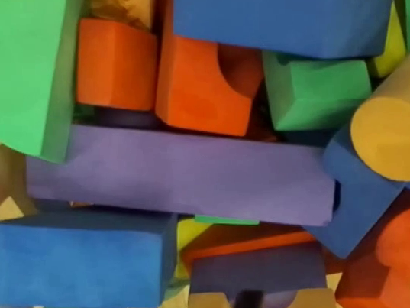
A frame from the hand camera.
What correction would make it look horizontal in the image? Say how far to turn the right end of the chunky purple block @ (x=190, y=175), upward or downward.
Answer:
turn it 6° up
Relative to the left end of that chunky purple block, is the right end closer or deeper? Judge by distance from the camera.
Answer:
closer
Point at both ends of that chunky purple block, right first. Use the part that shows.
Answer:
(x=334, y=192) and (x=27, y=157)
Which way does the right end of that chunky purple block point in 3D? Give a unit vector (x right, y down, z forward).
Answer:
[0.97, 0.09, -0.24]
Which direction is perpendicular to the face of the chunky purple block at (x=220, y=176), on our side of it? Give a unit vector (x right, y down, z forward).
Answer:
[-0.25, -0.04, -0.97]
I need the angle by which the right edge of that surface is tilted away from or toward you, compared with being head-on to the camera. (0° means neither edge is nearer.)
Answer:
13° toward
